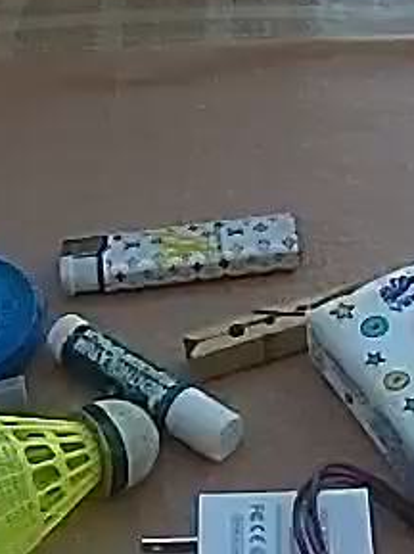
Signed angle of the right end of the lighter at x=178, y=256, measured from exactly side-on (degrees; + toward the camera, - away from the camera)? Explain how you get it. Ends: right x=300, y=241; left x=57, y=270
Axis, left to right (right, down, forward): (0.99, -0.12, -0.02)
Result: 2
